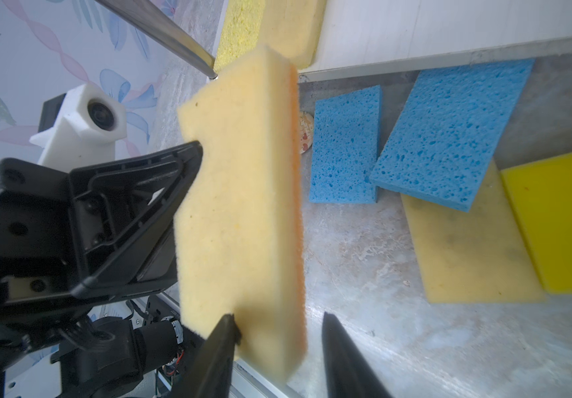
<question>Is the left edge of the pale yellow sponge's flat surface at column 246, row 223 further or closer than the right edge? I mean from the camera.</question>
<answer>Further.</answer>
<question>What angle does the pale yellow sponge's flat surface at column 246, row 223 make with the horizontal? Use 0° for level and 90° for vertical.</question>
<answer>10 degrees.</answer>
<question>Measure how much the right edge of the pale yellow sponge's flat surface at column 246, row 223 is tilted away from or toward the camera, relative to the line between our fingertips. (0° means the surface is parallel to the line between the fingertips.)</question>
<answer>40 degrees toward.</answer>
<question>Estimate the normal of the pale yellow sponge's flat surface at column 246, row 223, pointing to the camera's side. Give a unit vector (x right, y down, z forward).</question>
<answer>(-0.60, 0.02, -0.80)</answer>
